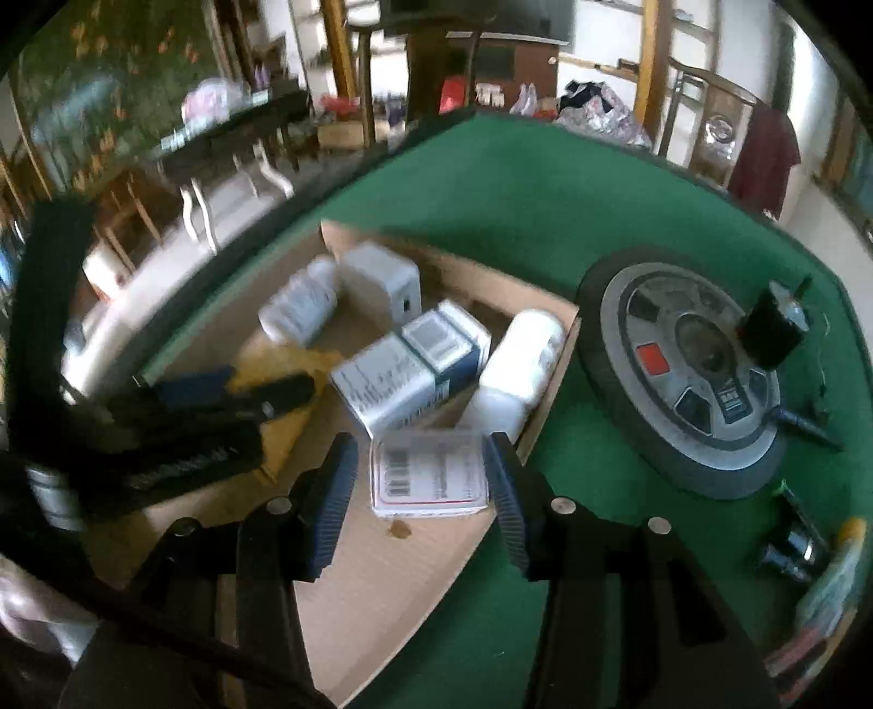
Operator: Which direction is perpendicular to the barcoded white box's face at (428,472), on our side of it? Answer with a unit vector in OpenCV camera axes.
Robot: x=0.03, y=-0.59, z=-0.81
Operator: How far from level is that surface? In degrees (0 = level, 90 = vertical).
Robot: 5°.
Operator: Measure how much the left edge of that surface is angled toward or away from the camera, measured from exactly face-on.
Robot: 1° toward.
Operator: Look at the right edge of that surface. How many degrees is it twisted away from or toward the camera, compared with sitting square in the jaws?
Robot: 1° toward.
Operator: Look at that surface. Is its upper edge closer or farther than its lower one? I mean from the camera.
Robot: Farther.
